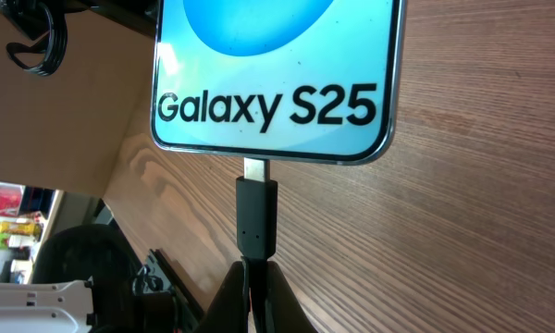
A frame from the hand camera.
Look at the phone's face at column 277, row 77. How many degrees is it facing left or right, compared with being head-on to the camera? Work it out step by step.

Normal (right, down, forward): (-0.40, 0.00, -0.92)
Result: 25° left.

